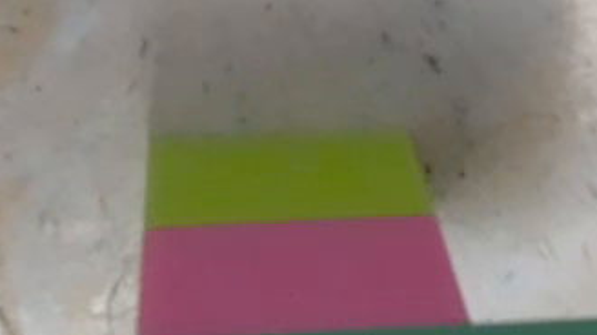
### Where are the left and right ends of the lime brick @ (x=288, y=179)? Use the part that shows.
(x=145, y=187) and (x=430, y=171)

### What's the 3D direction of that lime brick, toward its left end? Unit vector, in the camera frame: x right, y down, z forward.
[-0.99, 0.05, -0.11]

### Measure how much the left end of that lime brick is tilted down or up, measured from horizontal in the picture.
3 deg down

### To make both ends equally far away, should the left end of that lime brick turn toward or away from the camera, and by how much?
turn it 6 deg away from the camera

